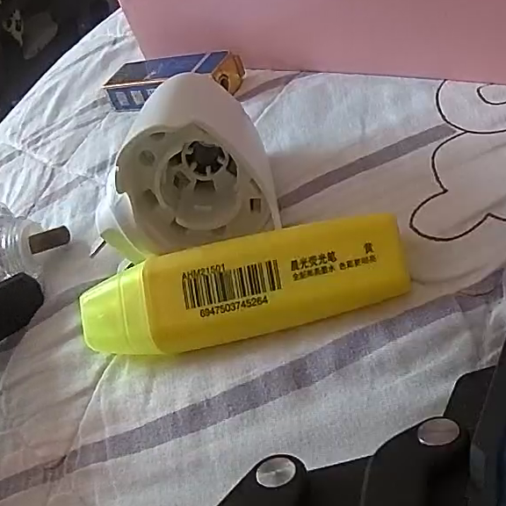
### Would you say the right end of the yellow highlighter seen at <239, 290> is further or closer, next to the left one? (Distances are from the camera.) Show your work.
Ends: right <403, 251>; left <81, 328>
Axis, left to right (right, down, forward): [0.92, -0.22, -0.32]
Result: Closer.

